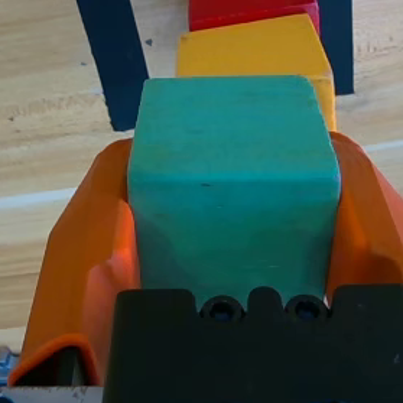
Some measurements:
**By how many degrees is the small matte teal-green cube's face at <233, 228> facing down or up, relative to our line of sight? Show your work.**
Normal (right, down, forward): [0.03, 0.61, -0.79]
Result: 41 degrees down

